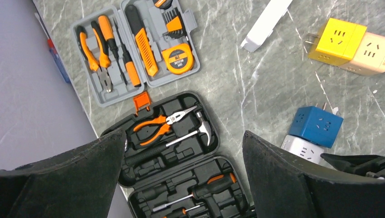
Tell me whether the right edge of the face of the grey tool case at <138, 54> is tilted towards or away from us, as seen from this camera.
towards us
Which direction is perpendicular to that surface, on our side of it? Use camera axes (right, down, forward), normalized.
x=-0.17, y=0.07, z=-0.98
